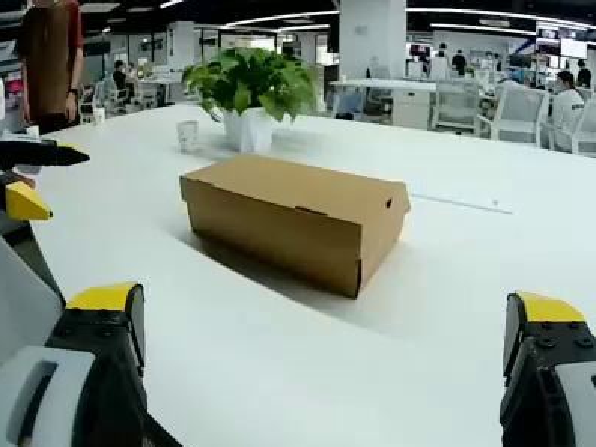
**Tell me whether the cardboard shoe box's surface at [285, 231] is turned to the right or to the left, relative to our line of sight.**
left

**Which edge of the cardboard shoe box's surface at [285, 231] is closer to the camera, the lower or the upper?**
upper

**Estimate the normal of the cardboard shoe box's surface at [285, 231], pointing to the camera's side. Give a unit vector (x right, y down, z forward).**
(-0.56, 0.45, -0.70)

